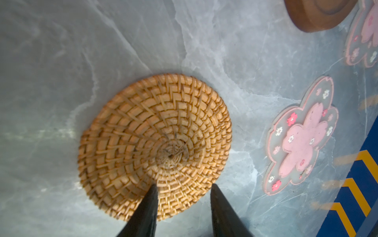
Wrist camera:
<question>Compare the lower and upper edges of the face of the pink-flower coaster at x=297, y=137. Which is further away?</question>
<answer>Lower</answer>
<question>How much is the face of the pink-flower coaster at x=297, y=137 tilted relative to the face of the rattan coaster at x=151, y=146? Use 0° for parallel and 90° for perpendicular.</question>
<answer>2 deg</answer>
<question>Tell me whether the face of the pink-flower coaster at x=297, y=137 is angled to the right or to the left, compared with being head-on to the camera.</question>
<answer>Right</answer>
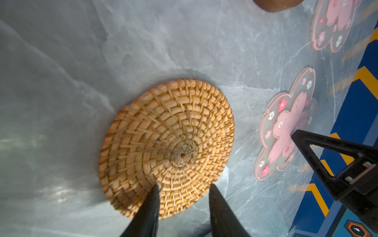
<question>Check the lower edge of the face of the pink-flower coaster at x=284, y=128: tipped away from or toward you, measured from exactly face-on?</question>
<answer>Away</answer>
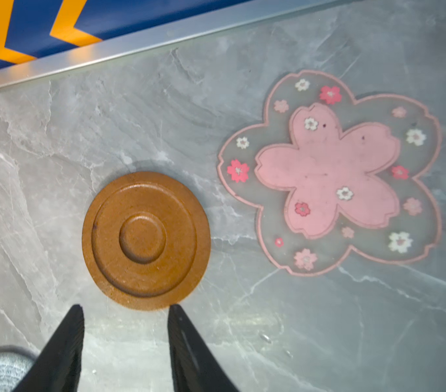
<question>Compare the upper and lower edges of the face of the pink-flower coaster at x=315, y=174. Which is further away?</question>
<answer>Upper</answer>
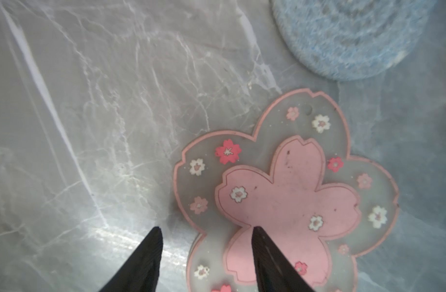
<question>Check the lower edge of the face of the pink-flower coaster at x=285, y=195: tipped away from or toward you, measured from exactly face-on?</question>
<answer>Away</answer>
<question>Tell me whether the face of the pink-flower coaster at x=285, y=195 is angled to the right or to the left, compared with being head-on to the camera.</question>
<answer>Right</answer>
